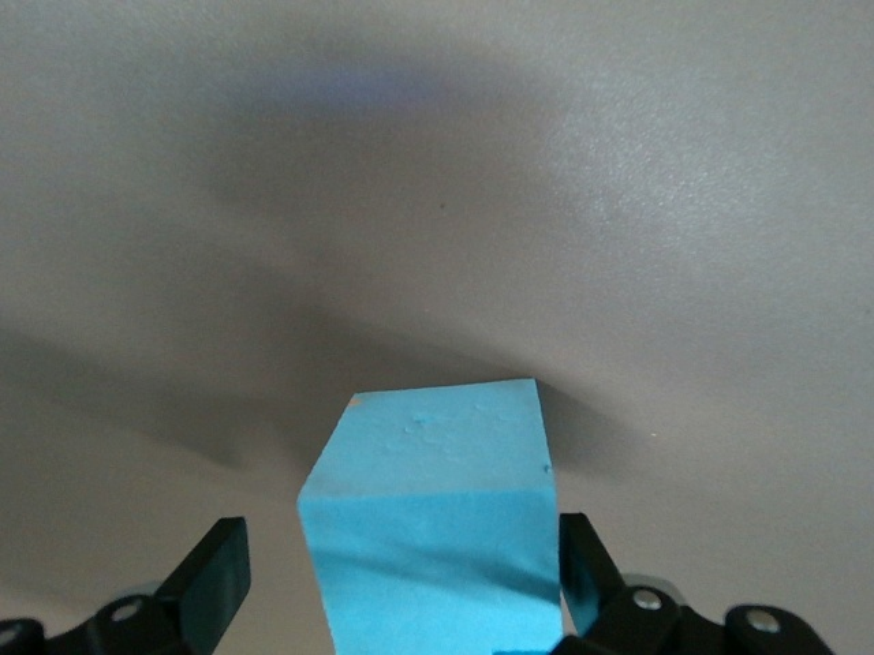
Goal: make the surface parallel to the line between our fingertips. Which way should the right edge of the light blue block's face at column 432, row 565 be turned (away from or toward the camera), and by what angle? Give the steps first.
Normal (right, down, forward): x=-0.08, y=0.31, z=-0.95
Line between the fingertips: x=1.00, y=-0.01, z=0.00
Result: Turn it away from the camera by 5 deg
